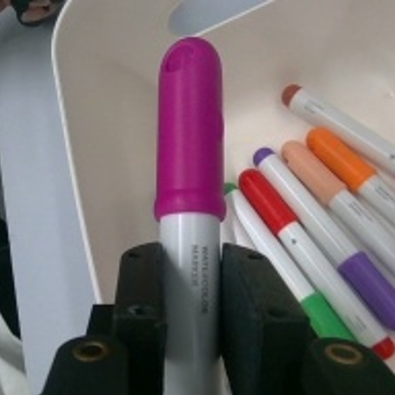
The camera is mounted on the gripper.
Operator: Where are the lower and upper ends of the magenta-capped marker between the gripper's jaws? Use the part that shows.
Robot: [189, 219] and [194, 37]
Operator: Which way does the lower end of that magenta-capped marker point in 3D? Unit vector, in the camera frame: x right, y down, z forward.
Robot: [-0.02, 0.96, -0.29]
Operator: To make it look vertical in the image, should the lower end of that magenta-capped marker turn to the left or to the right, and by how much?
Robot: turn it to the right by 2°
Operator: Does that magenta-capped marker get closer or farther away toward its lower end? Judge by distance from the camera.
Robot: closer
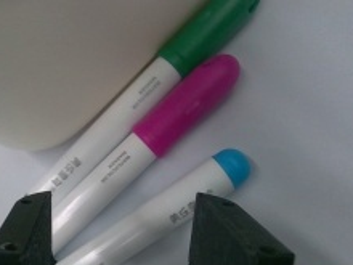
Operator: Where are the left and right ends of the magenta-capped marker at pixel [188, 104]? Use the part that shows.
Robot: [145, 144] and [236, 60]
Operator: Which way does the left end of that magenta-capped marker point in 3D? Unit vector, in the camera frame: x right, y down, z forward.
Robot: [-0.73, 0.67, -0.13]
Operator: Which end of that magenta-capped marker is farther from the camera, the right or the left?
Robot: the right end
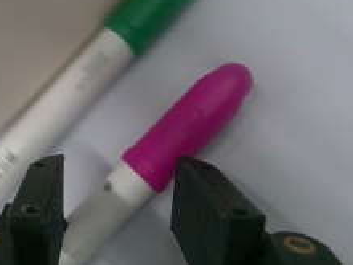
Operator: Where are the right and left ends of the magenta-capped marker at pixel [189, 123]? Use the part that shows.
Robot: [247, 68] and [137, 173]
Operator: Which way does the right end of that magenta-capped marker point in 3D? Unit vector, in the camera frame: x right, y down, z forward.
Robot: [0.70, -0.69, 0.19]
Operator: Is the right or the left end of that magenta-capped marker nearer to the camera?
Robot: the left end
